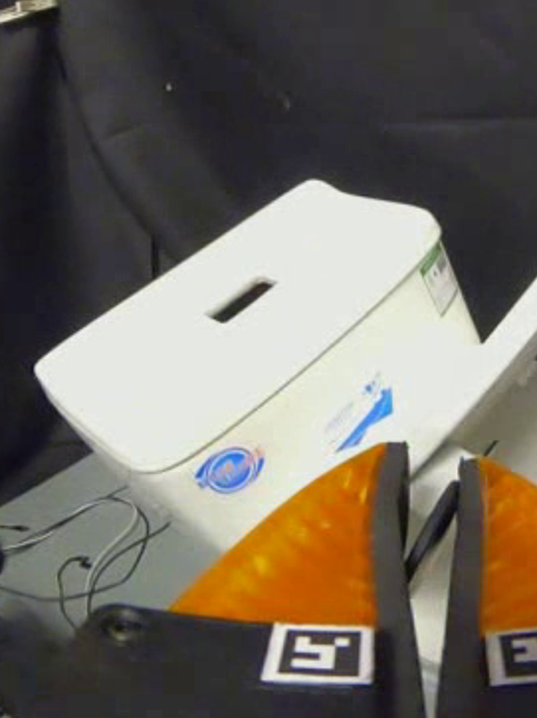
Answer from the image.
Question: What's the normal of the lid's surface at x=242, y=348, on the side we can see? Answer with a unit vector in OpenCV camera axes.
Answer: (-0.29, -0.67, -0.68)

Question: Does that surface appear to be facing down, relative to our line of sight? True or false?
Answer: False.

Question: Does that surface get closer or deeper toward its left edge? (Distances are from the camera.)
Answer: Deeper.

